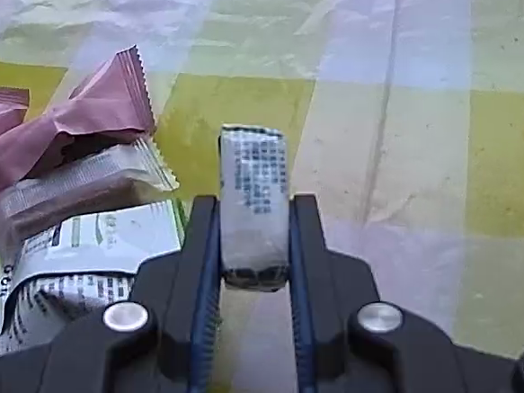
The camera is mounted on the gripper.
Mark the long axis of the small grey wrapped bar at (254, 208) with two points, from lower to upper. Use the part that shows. (254, 292) and (254, 124)
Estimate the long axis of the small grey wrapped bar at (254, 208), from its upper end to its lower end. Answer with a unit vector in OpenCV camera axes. x=0.01, y=0.92, z=-0.38
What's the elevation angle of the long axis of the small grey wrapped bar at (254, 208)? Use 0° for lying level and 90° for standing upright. 7 degrees
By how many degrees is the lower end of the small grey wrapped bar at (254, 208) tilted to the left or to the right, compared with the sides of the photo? 0 degrees
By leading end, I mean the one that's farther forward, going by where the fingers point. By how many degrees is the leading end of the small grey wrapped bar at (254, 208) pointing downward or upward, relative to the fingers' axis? 40 degrees upward
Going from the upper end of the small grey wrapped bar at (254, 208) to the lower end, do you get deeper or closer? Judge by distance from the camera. closer
